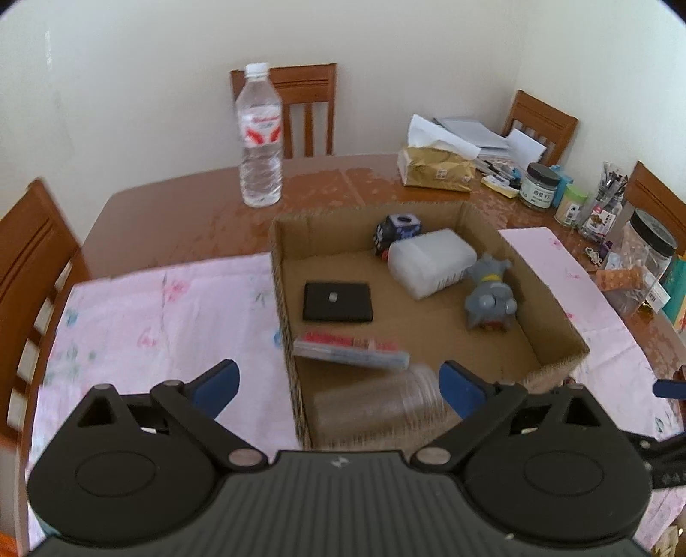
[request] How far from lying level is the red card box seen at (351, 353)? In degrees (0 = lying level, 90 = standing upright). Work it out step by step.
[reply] Ends: right (409, 363); left (293, 342)
Axis, left to right (right, down, forward): x=0.97, y=0.14, z=-0.19
Up: x=0.05, y=-0.72, z=-0.70
Result: 5°
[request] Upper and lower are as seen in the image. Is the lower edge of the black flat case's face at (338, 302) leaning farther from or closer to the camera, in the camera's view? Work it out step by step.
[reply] Normal (right, down, forward): x=0.08, y=-0.70, z=-0.71
Result: Closer
